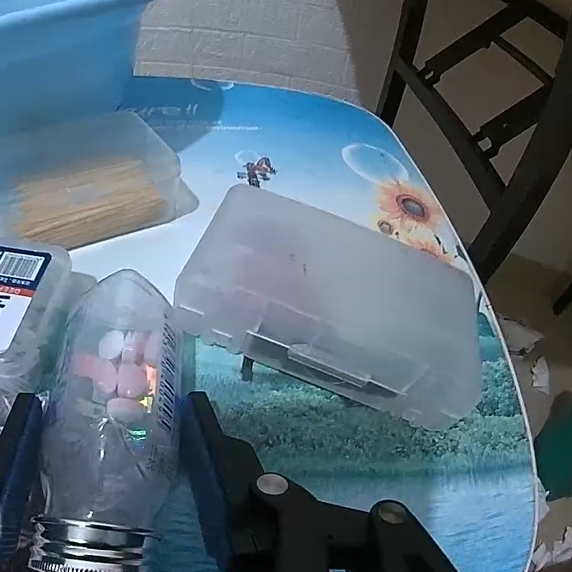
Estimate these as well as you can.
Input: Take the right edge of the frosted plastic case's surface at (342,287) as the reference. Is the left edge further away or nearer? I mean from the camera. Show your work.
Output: Normal (right, down, forward): [0.24, -0.61, -0.76]
Result: nearer
